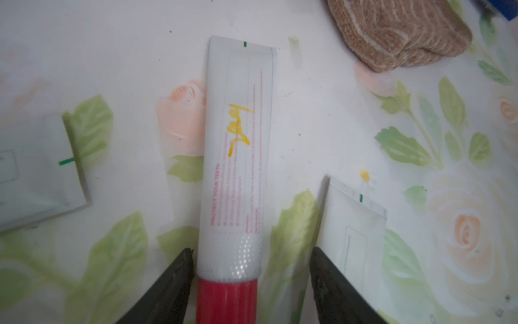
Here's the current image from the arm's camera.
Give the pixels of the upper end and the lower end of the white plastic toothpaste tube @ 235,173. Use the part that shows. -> 244,41 and 225,323
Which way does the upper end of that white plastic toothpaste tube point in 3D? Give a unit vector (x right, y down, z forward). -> x=0.03, y=-0.96, z=0.27
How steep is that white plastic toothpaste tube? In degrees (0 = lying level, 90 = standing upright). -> 2°.
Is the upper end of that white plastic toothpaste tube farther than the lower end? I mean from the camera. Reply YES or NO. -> YES
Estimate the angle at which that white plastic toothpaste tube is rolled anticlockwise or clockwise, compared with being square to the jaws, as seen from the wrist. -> Clockwise by 3°.
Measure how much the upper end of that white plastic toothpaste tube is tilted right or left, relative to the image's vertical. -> Right by 4°.
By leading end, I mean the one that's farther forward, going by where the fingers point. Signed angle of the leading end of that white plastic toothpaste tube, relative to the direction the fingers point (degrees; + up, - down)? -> 47
